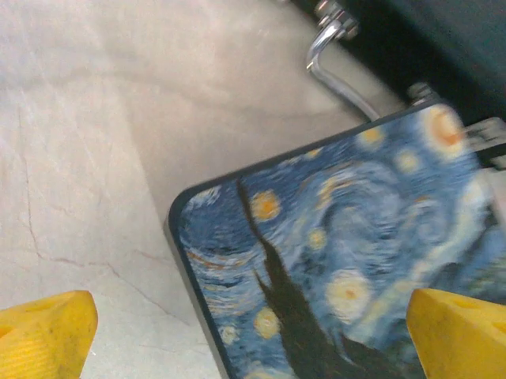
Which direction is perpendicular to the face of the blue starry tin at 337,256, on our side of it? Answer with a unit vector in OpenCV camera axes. (0.33, -0.16, -0.93)
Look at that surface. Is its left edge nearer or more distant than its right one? Nearer.
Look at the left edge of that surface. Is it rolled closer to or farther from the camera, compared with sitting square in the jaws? Closer.
